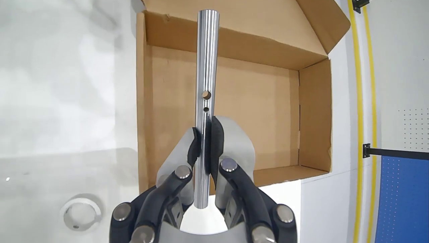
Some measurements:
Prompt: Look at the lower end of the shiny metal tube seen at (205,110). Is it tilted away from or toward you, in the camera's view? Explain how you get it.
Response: Ends: lower (201,209); upper (208,9)
Axis, upper to lower (right, down, forward): (-0.05, 0.96, 0.26)
Result: away

